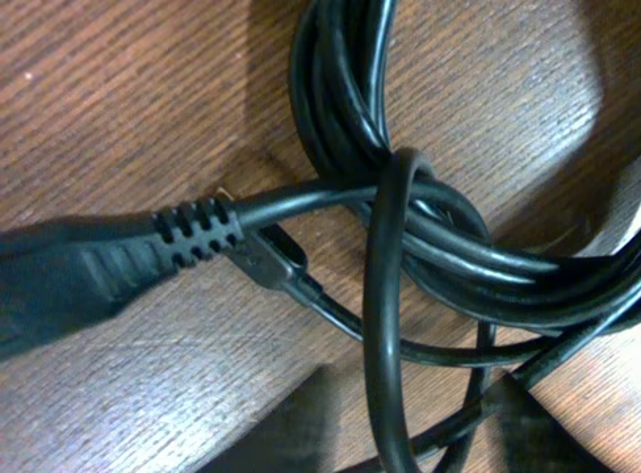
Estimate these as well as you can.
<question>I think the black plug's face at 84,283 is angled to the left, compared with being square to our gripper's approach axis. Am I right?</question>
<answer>No.</answer>
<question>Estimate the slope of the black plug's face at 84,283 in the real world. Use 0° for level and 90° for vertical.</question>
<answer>20 deg.</answer>
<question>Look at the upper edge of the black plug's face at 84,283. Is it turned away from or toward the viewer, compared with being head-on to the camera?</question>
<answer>Toward the viewer.</answer>
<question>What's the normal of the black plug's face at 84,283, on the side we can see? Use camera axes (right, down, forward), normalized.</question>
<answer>x=0.34, y=0.30, z=-0.89</answer>
